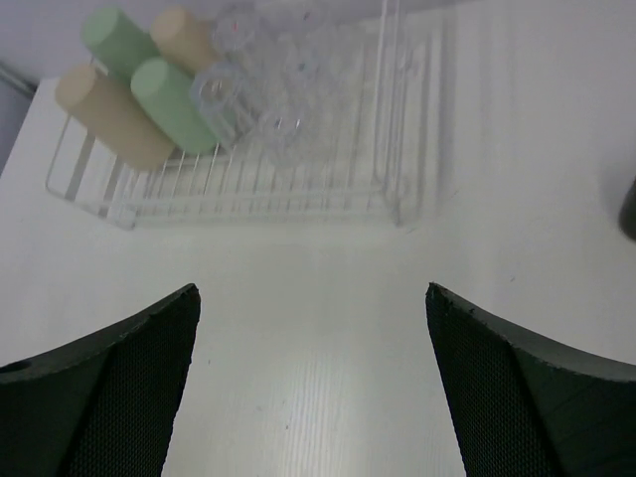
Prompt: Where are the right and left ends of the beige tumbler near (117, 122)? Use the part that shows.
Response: (161, 165) and (67, 72)

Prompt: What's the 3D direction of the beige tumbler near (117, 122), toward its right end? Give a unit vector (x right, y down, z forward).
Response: x=0.29, y=0.45, z=0.84

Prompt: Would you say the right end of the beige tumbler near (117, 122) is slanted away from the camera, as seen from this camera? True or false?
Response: true

